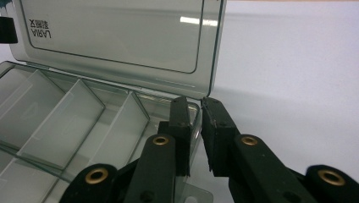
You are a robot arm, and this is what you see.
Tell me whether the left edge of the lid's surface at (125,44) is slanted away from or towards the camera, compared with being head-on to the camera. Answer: away
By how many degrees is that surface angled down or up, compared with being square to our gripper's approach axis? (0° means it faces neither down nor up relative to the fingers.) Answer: 2° down
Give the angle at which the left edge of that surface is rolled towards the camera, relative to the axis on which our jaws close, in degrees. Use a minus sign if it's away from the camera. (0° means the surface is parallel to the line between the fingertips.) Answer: -18
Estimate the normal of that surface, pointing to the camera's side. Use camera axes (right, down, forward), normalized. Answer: (-0.31, 0.32, -0.89)
